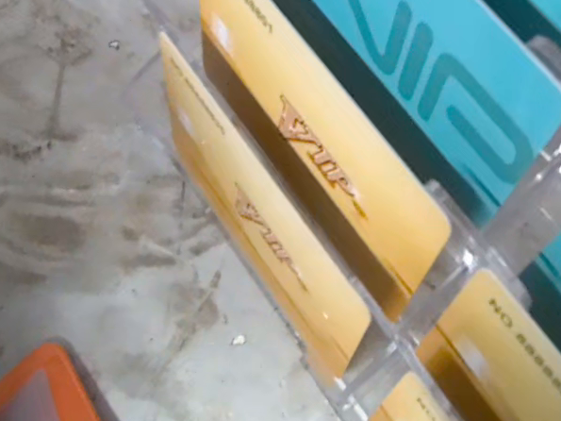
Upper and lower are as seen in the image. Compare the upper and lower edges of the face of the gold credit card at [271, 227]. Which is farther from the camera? Lower.
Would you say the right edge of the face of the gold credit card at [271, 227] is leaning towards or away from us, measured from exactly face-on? Towards.
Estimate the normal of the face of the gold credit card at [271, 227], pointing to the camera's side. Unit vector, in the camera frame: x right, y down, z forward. x=-0.81, y=0.50, z=-0.30
